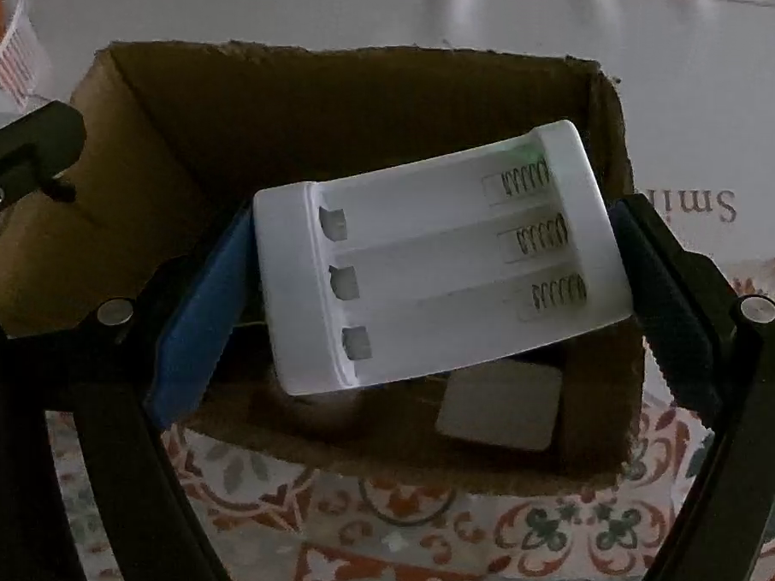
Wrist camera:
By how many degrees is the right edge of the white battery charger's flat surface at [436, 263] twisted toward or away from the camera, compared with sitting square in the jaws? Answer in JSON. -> {"direction": "toward", "degrees": 3}
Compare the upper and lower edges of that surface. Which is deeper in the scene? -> the upper edge
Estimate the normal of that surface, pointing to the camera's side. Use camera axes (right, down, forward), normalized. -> (-0.13, -0.13, -0.98)
